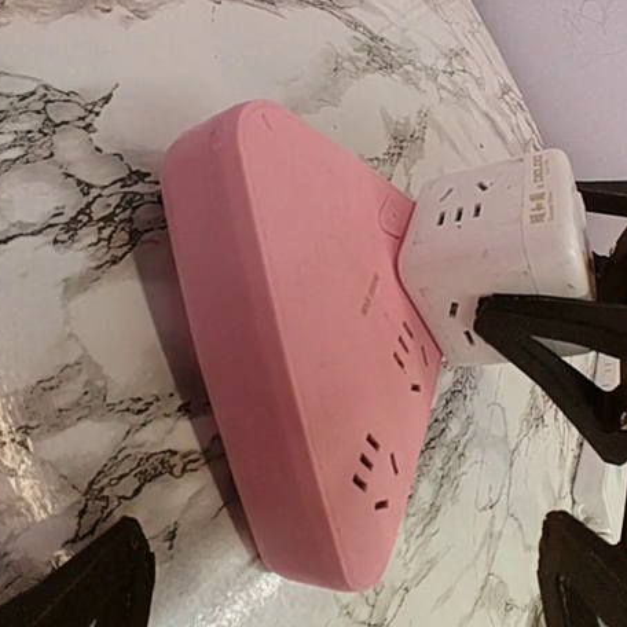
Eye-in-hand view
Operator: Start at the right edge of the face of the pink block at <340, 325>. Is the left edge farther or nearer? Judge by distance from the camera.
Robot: Nearer.
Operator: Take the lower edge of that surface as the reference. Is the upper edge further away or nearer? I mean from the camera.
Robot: Further away.
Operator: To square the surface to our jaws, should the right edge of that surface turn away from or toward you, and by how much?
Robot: Turn it 57 deg toward me.
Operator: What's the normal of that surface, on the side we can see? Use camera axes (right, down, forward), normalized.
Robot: (0.80, -0.14, -0.59)
